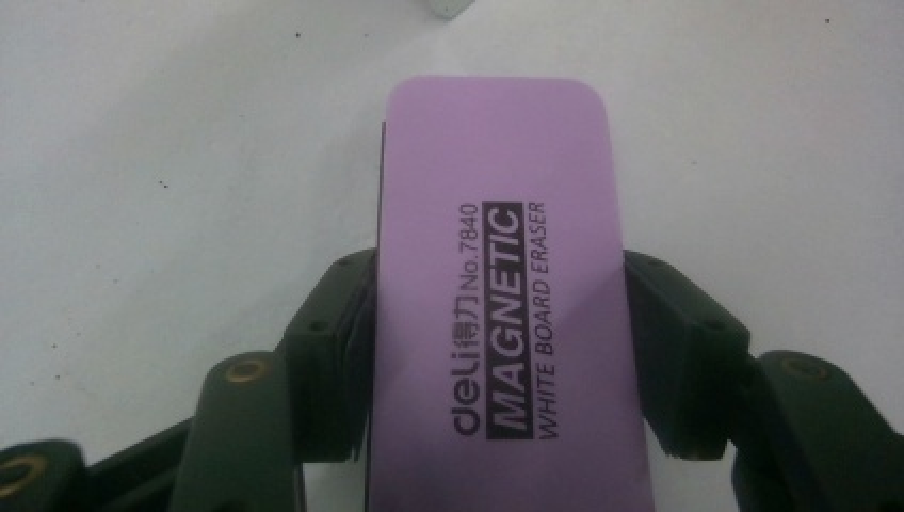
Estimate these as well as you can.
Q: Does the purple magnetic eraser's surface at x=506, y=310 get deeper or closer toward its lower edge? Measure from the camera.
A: Closer.
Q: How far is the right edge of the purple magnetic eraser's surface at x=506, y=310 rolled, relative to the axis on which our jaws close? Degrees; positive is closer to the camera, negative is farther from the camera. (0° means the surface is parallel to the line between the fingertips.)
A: -3
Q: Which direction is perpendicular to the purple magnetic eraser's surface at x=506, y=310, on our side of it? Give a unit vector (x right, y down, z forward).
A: x=0.06, y=-0.26, z=-0.96
